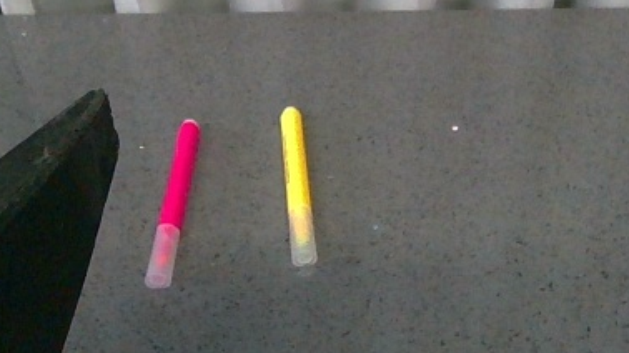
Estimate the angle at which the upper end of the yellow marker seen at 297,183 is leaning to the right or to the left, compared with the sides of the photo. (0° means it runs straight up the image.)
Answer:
To the left by 6°.
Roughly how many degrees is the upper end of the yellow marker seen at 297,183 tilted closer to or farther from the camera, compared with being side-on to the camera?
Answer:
Farther from the camera by 41°.
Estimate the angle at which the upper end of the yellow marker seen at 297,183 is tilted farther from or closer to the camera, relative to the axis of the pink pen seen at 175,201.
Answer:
Farther from the camera by 3°.
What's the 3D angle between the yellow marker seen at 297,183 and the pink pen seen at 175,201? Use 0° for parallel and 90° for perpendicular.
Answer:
7°.
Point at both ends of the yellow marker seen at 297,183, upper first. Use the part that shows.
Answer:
289,107 and 305,265
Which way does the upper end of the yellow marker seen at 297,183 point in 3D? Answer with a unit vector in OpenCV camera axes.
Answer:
[-0.10, -0.75, 0.65]
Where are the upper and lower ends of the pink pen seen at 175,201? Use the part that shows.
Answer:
192,120 and 156,288
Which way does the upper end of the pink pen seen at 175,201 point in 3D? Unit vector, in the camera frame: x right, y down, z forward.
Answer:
[0.02, -0.79, 0.61]
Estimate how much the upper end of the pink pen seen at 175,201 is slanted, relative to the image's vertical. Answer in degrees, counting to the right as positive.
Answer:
12
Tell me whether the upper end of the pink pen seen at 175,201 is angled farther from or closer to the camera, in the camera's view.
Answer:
Farther from the camera.
